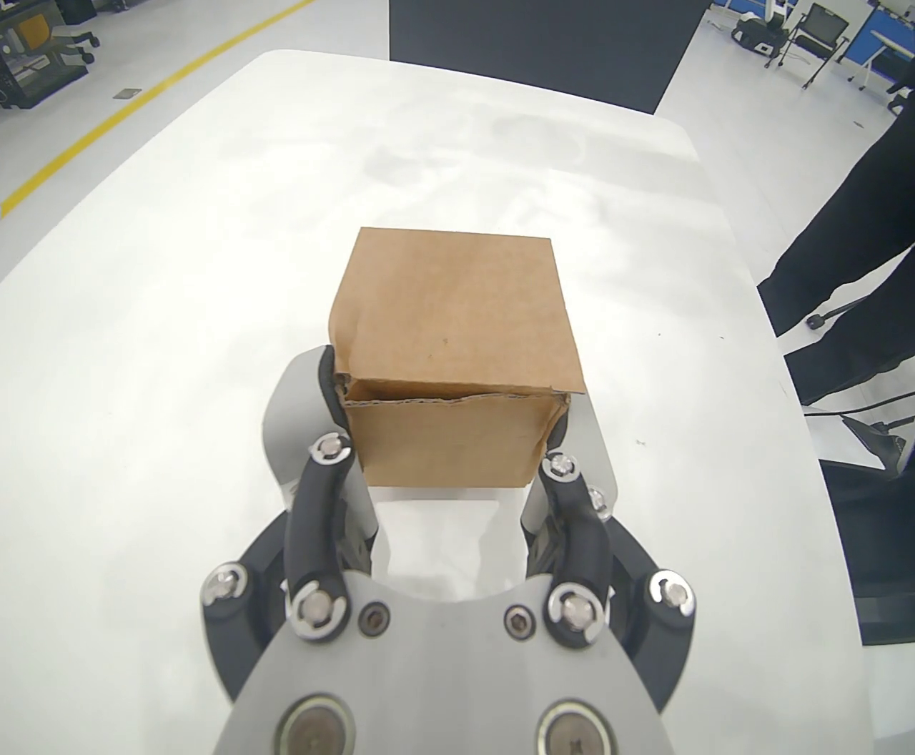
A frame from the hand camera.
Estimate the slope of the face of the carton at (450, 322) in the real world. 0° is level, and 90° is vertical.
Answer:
5 degrees.
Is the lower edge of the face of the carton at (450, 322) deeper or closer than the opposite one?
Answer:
Closer.
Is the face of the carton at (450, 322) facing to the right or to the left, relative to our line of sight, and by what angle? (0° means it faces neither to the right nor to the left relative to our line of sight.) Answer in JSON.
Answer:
{"direction": "right", "degrees": 3}
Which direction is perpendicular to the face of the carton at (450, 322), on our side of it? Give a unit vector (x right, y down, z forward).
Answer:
(0.05, -0.55, -0.83)
